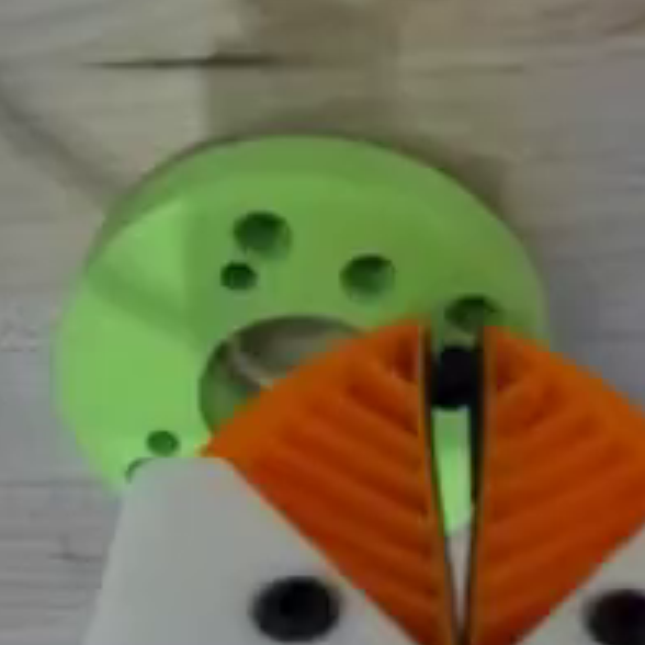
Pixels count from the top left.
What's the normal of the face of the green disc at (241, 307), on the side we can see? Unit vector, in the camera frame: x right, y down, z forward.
(-0.04, 0.56, -0.83)
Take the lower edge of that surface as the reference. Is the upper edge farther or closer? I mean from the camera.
Closer.
